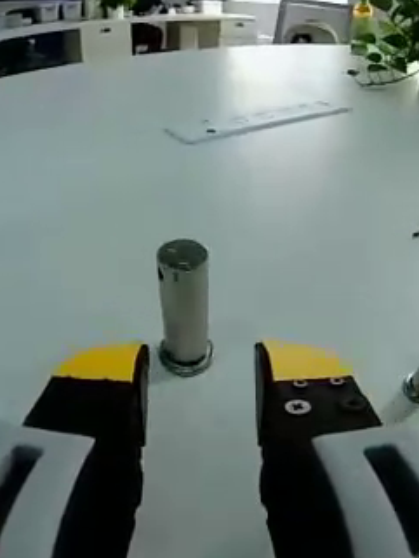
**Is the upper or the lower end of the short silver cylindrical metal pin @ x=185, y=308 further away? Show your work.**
Ends: lower x=187, y=376; upper x=183, y=240
Axis, upper to lower (right, down, forward): x=-0.02, y=0.75, z=0.67
Result: the lower end

